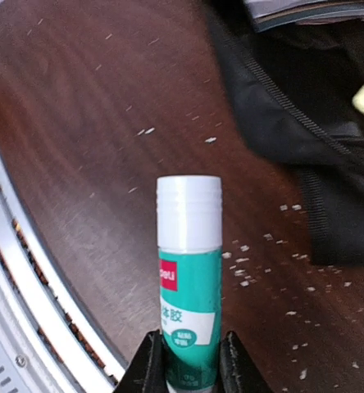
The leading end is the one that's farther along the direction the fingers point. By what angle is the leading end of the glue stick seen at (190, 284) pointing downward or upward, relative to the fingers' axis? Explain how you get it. Ends: upper (189, 176); lower (192, 392)
Axis, lower to upper (right, down, forward): (-0.02, -1.00, 0.01)
Fingers: (0.02, -0.41, 0.91)
Result: upward by 66°
